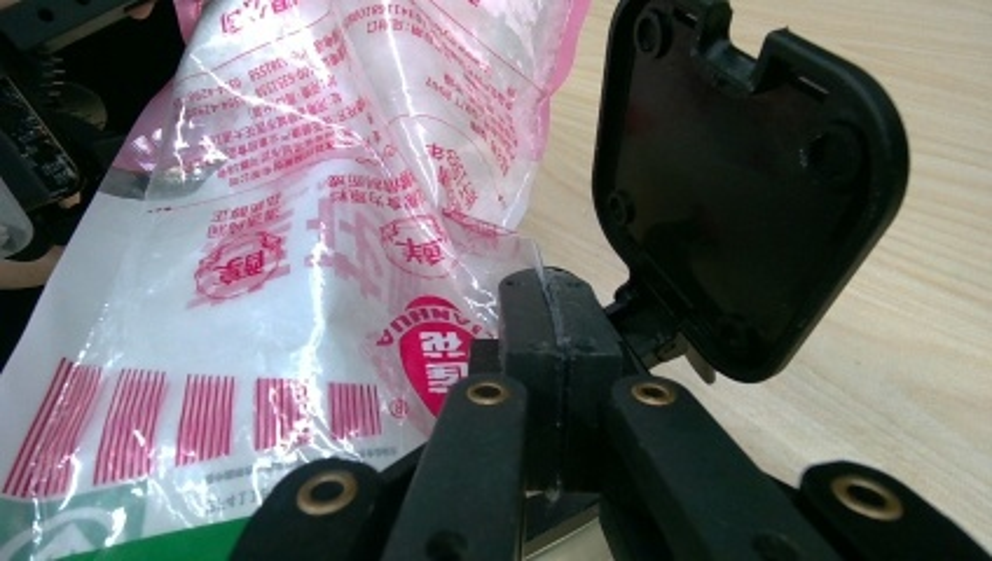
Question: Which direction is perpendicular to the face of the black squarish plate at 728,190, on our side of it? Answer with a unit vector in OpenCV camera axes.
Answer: [-0.93, 0.32, -0.19]

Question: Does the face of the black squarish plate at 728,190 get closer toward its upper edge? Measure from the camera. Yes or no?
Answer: Yes.

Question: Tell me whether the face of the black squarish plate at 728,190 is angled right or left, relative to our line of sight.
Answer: Left.

